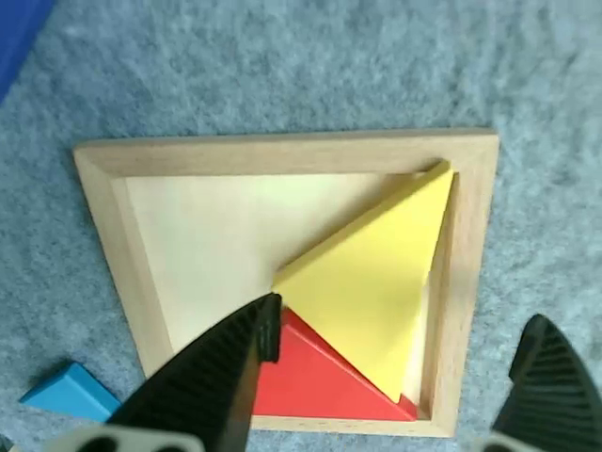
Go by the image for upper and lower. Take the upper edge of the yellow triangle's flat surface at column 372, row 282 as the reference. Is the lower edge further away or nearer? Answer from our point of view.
further away
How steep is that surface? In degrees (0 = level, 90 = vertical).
3 deg
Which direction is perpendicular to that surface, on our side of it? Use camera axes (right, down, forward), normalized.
x=-0.06, y=0.49, z=-0.87
